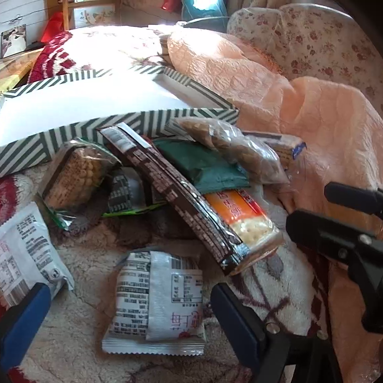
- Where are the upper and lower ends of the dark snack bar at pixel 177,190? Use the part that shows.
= 106,123 and 241,264
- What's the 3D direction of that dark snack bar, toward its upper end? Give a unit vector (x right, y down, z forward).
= x=-0.67, y=-0.69, z=0.29
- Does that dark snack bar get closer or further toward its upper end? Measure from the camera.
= further
